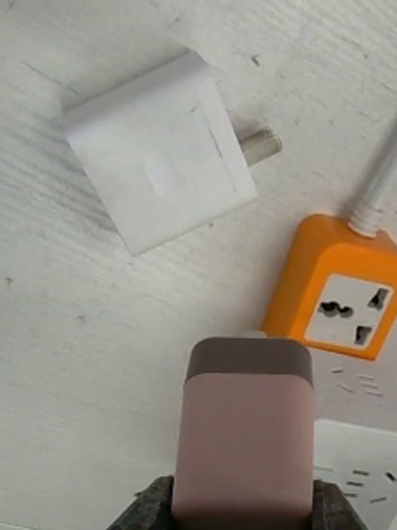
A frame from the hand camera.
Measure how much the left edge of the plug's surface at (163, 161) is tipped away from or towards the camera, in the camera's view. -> 8° towards
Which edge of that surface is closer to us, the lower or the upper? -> upper
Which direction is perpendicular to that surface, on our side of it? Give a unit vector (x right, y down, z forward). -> (0.17, 0.41, -0.89)
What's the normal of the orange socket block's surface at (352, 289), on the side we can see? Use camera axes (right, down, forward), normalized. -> (0.15, 0.43, -0.89)
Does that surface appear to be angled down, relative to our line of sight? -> yes
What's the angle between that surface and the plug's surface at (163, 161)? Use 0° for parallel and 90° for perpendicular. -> 1°
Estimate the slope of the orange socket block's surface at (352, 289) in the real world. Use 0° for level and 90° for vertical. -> 0°
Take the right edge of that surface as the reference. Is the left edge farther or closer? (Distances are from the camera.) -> closer
